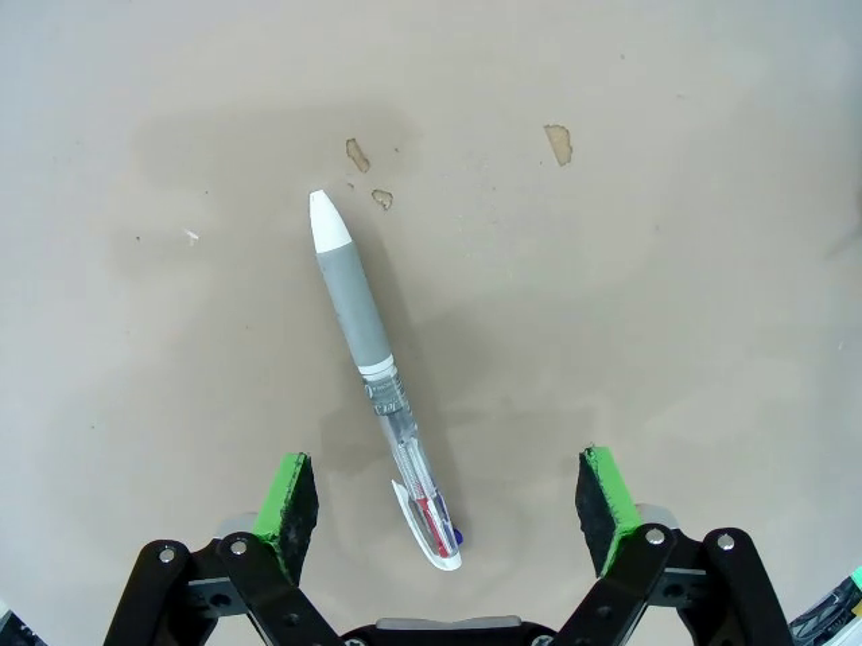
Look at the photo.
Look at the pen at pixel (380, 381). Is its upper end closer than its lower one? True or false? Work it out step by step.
Ends: upper (320, 189); lower (447, 571)
Axis, lower to upper (right, down, forward): x=-0.24, y=-0.91, z=-0.35
Result: true
